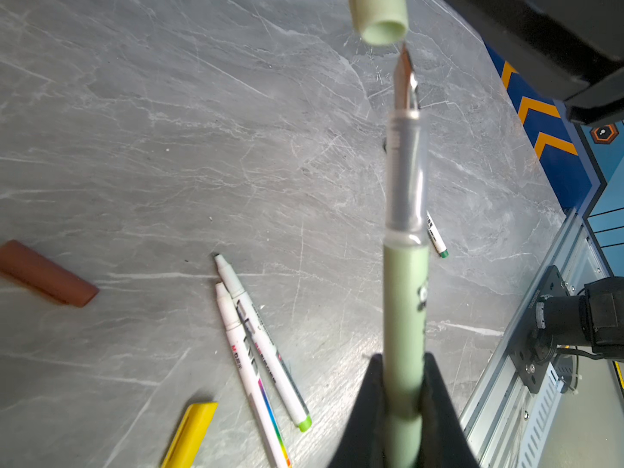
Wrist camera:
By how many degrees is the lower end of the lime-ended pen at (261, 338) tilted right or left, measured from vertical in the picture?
27 degrees right
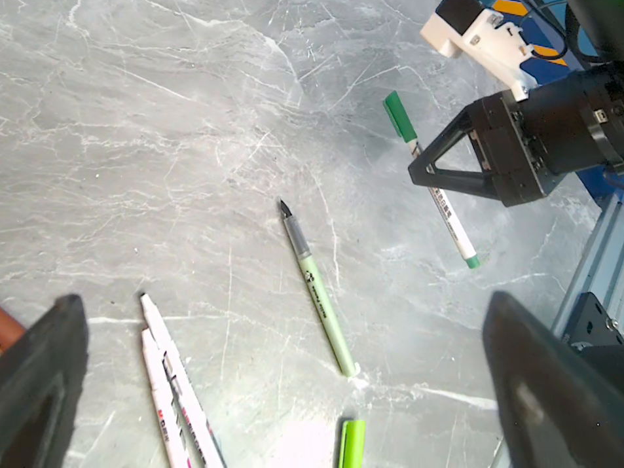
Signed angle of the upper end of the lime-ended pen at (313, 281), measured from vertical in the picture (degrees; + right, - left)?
-21
